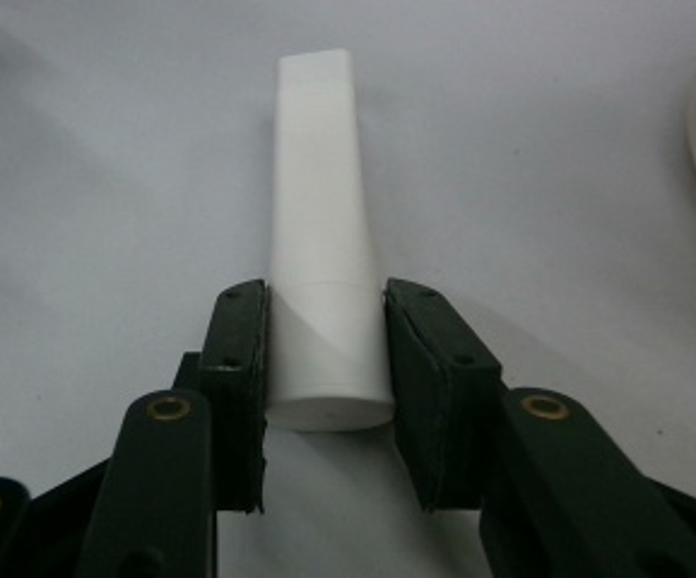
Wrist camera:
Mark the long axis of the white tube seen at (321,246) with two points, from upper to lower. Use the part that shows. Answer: (310,54) and (331,430)
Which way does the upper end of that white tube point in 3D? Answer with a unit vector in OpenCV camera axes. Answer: (-0.07, -0.87, 0.49)
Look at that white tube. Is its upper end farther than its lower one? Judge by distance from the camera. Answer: Yes
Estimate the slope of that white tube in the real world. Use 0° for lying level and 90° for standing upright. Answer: 3°
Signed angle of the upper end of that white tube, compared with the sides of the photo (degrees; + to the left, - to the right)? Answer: 3
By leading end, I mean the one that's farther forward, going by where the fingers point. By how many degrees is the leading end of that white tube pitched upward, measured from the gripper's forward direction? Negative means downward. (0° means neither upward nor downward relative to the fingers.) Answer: 42
